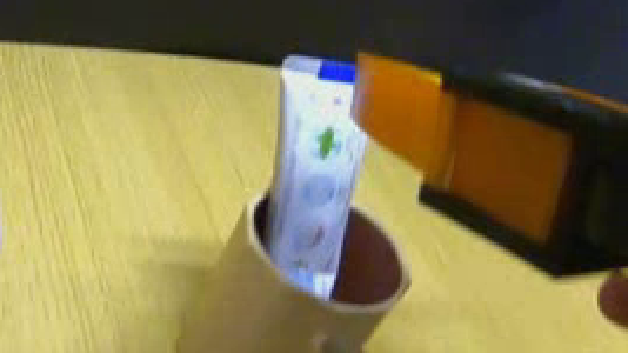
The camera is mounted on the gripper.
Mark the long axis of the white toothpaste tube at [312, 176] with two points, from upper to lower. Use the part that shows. [321, 58] and [297, 295]
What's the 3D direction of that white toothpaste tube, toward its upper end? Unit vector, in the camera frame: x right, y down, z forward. (0.10, -0.95, -0.28)
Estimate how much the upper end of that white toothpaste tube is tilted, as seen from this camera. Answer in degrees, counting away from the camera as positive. -17
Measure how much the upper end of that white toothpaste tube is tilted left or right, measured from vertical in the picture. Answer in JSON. {"direction": "right", "degrees": 6}
